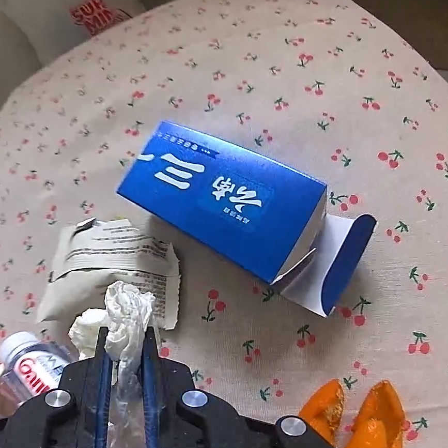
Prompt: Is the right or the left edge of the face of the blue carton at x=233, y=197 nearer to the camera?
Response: The right edge.

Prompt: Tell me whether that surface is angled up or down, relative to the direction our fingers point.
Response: Up.

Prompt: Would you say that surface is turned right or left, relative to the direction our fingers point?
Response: Left.

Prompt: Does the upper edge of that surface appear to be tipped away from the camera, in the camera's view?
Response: Yes.

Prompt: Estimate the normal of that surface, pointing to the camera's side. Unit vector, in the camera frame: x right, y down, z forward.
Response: [-0.24, -0.39, -0.89]

